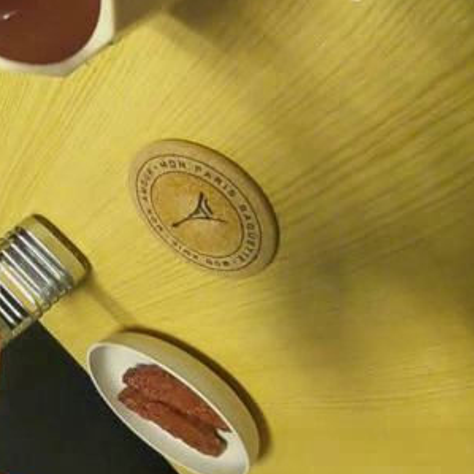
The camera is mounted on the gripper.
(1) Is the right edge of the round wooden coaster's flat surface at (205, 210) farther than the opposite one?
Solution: No
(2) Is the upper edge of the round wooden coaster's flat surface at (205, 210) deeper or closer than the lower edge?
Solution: Closer
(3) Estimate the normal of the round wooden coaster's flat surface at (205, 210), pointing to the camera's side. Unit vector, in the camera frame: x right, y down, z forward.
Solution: x=-0.51, y=0.59, z=-0.63
